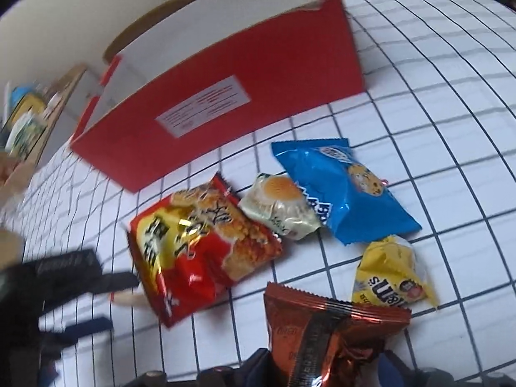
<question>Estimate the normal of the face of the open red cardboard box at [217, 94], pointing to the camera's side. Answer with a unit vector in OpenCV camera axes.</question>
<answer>x=0.13, y=0.82, z=-0.56</answer>
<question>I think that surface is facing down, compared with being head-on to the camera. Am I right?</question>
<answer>yes</answer>
